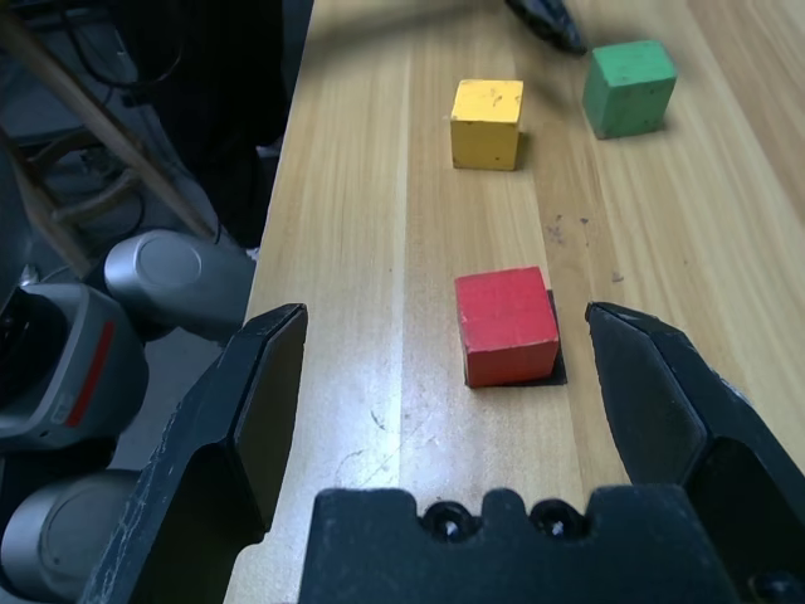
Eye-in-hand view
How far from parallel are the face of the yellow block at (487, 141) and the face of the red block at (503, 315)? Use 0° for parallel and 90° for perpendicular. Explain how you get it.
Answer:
Normal (right, down, forward): x=-0.20, y=0.83, z=-0.53
Other normal: x=-0.13, y=-0.49, z=-0.86
Result: 86°.
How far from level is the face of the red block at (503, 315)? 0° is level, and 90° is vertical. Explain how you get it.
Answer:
Normal (right, down, forward): x=-0.13, y=-0.49, z=-0.86
Up: x=-0.11, y=-0.52, z=-0.84
Result: 2°.
